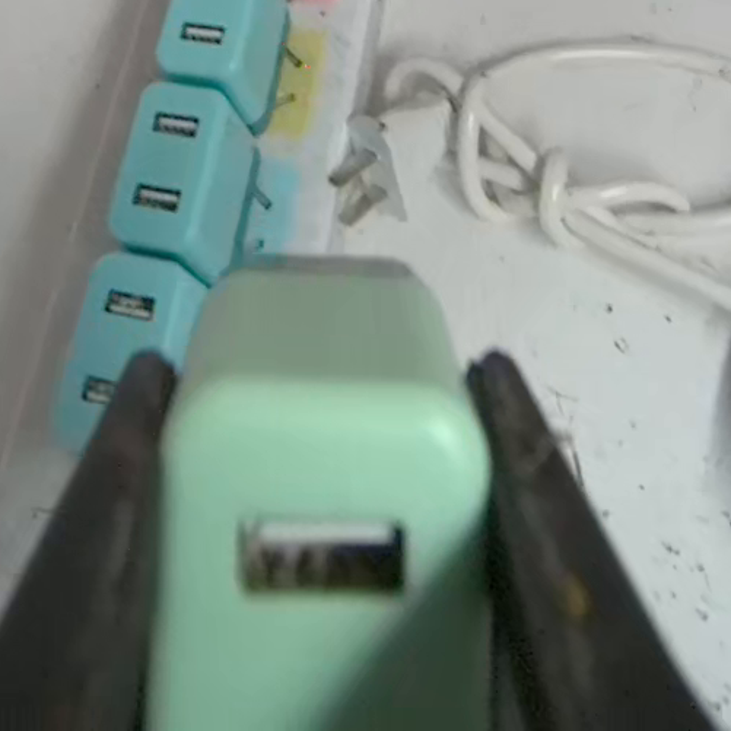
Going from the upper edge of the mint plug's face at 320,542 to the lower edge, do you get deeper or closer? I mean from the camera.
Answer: deeper
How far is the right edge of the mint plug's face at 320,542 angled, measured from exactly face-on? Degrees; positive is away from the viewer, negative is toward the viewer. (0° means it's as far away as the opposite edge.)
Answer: 2
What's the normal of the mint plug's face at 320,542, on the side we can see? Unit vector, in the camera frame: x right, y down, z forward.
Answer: x=0.07, y=0.42, z=-0.91
